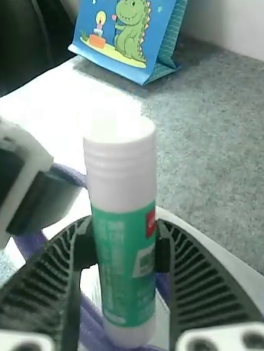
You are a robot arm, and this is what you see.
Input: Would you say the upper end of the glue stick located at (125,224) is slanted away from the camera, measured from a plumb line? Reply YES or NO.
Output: YES
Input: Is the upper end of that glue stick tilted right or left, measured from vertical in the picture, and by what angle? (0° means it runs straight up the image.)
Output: 2° left
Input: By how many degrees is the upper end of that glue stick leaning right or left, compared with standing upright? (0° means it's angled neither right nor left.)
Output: 17° right
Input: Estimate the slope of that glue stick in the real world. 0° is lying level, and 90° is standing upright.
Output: 68°
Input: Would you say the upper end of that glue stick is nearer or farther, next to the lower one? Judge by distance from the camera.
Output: nearer
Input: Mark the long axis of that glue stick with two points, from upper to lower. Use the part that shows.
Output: (120,115) and (129,347)
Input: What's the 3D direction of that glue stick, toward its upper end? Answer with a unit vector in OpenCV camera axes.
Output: x=-0.02, y=-0.88, z=-0.48
